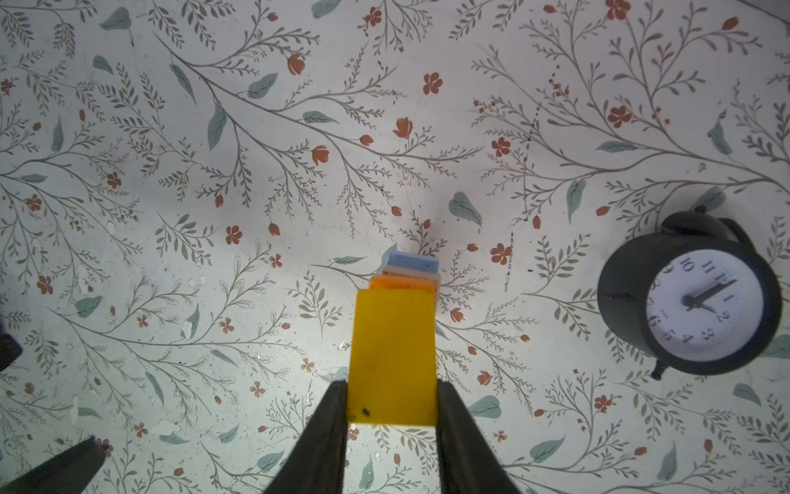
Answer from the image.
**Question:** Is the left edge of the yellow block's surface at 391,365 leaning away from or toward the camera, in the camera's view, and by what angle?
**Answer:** Away from the camera by 3°

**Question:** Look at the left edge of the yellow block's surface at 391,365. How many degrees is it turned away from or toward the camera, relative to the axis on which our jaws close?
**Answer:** Away from the camera by 3°

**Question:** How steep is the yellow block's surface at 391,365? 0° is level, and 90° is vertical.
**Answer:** 33°

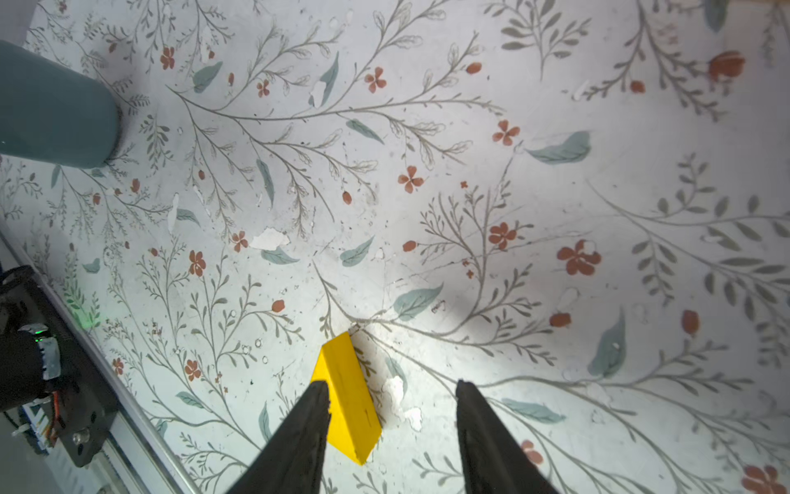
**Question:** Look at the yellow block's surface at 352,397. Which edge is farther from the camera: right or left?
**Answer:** The right edge

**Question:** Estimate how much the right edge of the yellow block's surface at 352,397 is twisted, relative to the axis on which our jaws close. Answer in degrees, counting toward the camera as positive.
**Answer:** -57

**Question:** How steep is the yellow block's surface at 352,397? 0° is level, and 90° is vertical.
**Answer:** 86°

